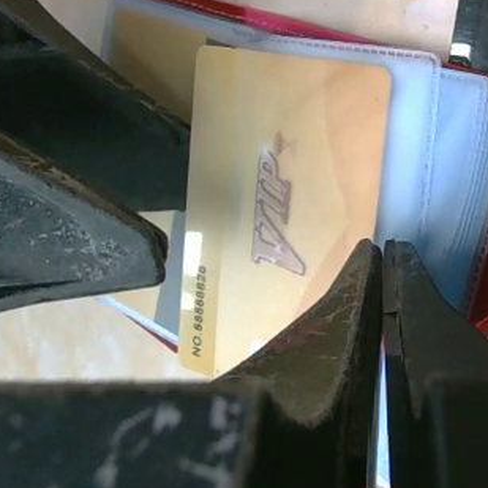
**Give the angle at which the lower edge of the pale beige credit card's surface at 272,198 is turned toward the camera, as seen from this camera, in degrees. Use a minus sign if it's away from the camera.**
-11

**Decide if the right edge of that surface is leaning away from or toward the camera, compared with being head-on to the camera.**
Toward the camera.

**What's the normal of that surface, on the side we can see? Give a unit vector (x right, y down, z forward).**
[-0.63, 0.20, -0.75]

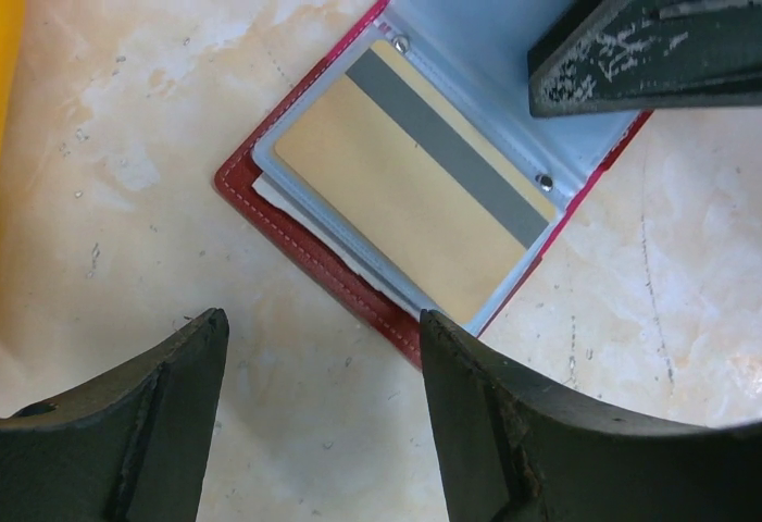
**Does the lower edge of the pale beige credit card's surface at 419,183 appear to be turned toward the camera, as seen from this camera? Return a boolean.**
True

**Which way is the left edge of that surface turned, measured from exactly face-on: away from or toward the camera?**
Toward the camera.

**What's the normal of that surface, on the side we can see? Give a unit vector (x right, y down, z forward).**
[0.27, -0.08, -0.96]

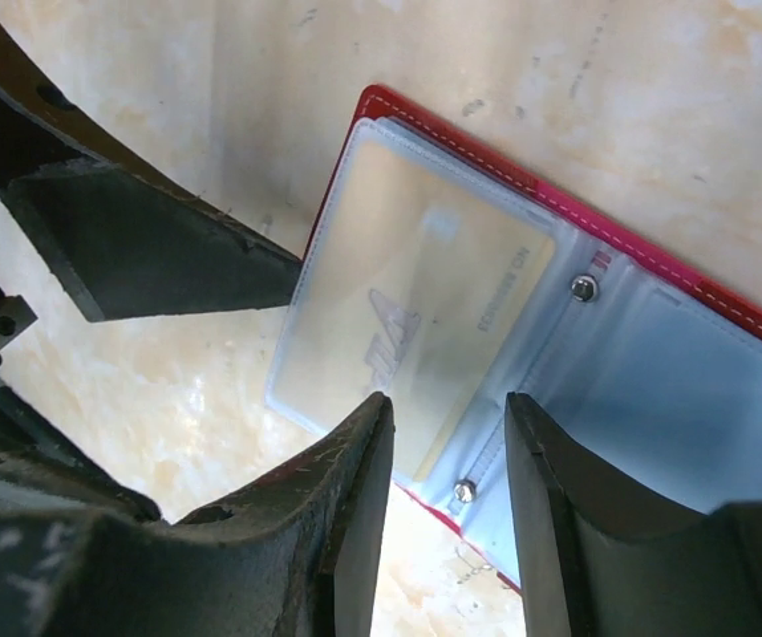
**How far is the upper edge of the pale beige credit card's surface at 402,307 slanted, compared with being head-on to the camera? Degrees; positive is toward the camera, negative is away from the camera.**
14

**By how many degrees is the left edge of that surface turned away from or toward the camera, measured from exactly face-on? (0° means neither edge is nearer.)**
34 degrees away from the camera.

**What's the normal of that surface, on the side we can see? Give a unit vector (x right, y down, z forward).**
[-0.57, 0.23, -0.79]

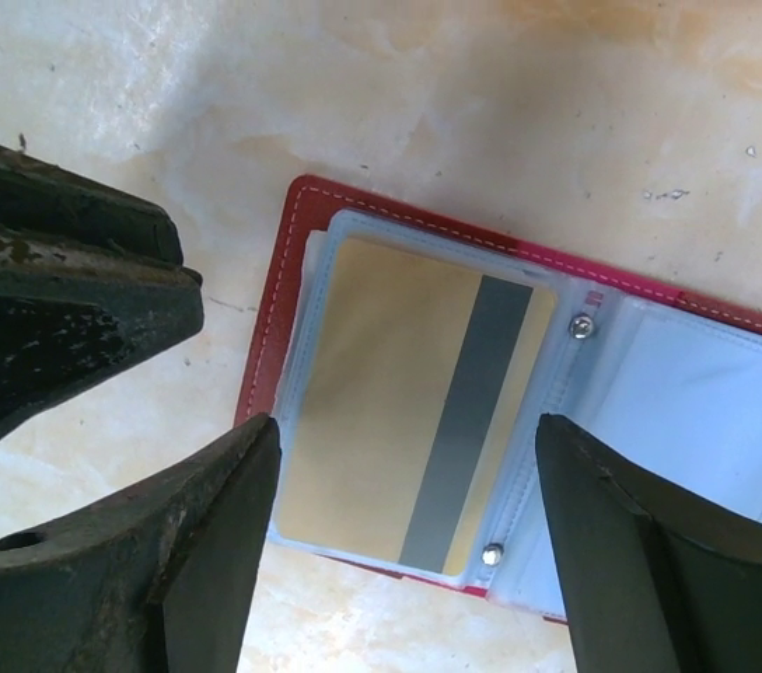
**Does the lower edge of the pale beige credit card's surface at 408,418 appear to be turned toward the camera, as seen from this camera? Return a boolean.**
False

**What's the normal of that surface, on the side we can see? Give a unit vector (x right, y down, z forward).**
[-0.10, 0.30, -0.95]

